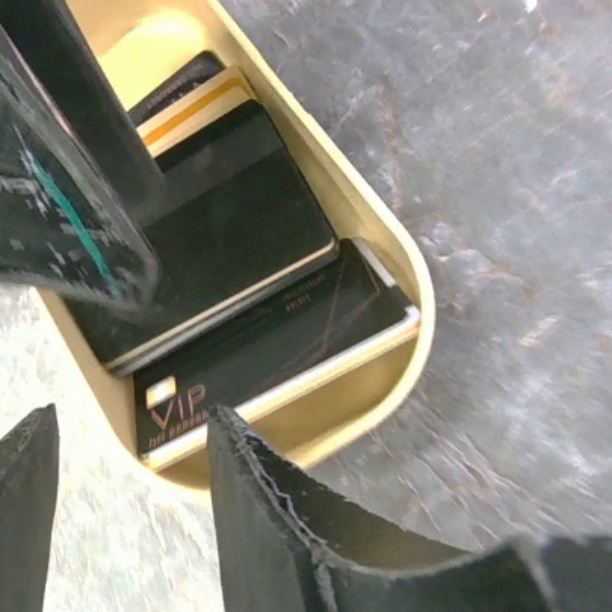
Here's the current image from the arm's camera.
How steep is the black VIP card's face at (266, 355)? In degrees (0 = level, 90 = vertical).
43 degrees.
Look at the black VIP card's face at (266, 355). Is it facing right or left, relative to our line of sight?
Left.
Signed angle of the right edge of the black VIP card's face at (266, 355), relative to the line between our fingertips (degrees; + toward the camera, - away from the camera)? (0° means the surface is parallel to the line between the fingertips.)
33
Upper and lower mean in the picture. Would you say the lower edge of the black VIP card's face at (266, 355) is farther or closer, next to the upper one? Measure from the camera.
Closer.
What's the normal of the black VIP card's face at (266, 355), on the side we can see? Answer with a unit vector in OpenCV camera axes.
x=-0.41, y=-0.72, z=-0.56
